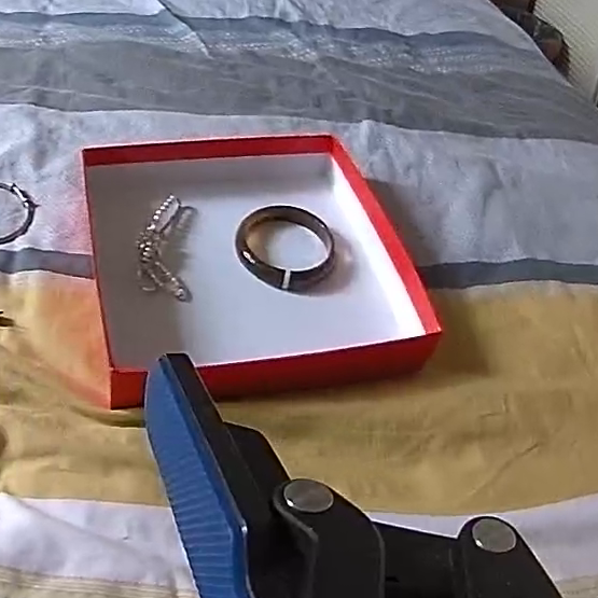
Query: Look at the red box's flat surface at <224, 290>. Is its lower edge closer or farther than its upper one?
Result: Closer
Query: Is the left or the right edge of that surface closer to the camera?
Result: Left
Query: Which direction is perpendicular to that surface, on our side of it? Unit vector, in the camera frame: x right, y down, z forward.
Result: x=0.21, y=-0.66, z=-0.72
